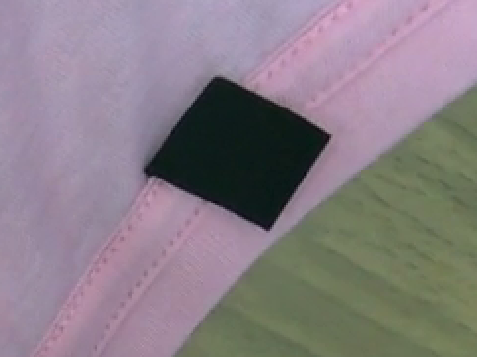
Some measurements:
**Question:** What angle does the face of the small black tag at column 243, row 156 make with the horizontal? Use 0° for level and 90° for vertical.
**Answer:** 3 degrees

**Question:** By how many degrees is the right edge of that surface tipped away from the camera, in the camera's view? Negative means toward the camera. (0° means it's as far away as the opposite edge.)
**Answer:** 13

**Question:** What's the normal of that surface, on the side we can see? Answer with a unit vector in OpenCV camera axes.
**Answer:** x=0.22, y=0.19, z=-0.96

